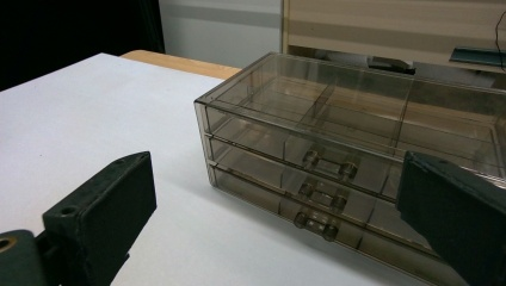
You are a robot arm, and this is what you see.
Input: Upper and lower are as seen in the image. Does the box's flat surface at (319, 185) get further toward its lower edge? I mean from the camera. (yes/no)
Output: Yes
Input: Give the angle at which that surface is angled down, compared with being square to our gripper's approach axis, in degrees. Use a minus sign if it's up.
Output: 20
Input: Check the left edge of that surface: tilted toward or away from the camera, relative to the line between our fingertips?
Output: Away from the camera
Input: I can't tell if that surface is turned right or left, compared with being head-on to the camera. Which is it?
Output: Left
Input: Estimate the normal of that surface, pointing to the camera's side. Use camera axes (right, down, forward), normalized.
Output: [-0.51, 0.52, -0.68]
